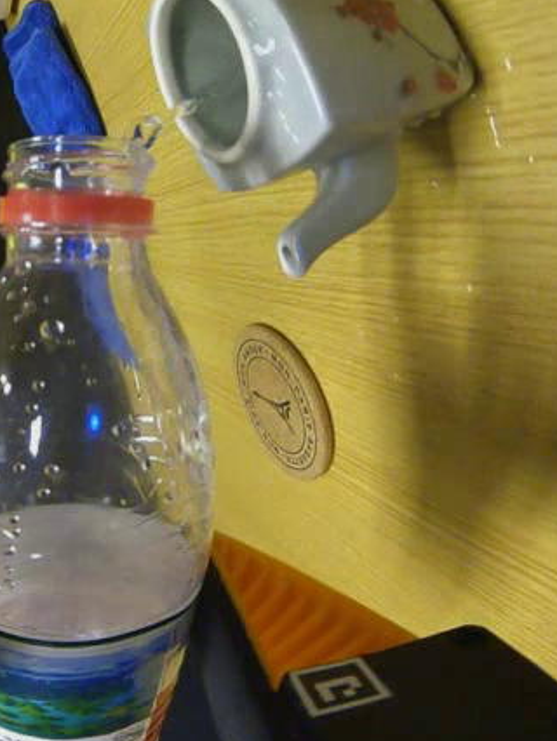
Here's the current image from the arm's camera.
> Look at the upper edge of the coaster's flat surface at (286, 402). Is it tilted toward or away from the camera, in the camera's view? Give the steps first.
Normal (right, down, forward): [-0.84, 0.34, -0.41]
Result: toward the camera
